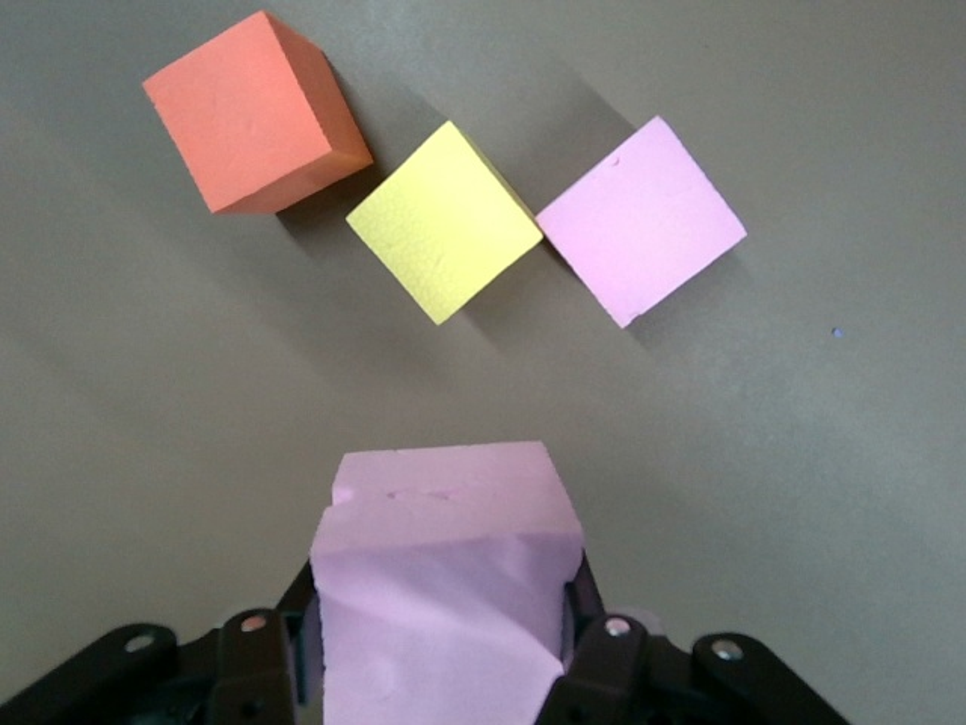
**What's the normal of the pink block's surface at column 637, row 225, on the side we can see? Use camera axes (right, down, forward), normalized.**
[-0.11, 0.26, -0.96]

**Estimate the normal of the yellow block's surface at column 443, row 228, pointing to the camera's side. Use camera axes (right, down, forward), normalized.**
[-0.10, 0.26, -0.96]

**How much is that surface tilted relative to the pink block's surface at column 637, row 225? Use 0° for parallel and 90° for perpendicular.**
0 deg

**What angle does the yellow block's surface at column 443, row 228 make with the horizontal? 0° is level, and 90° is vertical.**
0 deg

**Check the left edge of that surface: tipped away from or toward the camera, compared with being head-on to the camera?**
away from the camera

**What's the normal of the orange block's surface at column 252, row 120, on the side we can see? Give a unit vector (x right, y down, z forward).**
[-0.12, 0.25, -0.96]

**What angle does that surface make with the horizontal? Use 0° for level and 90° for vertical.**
1 deg

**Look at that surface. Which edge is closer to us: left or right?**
the right edge

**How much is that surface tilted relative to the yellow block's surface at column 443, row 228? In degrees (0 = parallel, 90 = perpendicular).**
1 deg

